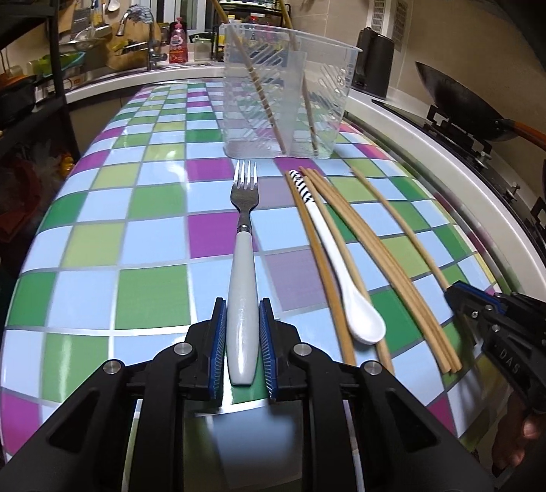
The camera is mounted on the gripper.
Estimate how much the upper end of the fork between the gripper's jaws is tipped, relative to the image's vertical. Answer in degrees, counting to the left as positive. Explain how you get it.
Ends: upper column 245, row 160; lower column 240, row 385
Result: -1
